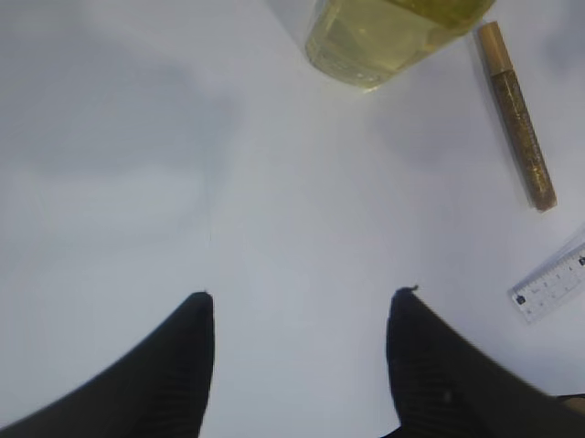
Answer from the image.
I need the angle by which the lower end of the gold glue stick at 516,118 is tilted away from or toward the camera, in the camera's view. Away by 6 degrees
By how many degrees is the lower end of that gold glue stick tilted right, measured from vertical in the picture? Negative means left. 18
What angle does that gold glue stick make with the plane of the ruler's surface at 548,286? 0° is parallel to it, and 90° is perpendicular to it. 0 degrees
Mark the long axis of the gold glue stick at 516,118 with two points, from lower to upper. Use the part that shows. 547,210 and 485,25
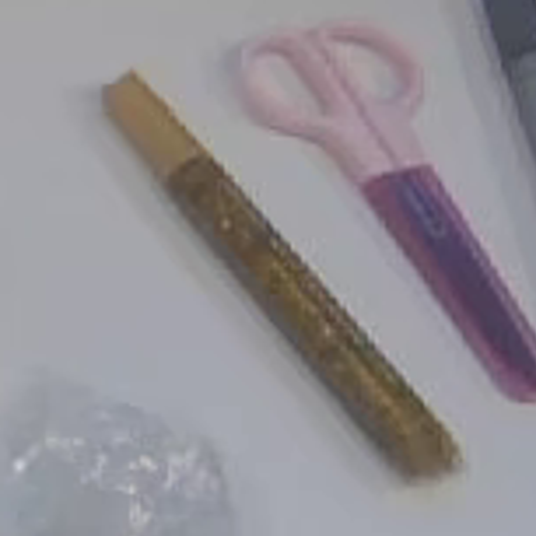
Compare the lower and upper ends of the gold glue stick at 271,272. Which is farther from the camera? Upper
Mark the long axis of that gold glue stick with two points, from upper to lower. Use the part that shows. 113,84 and 442,475
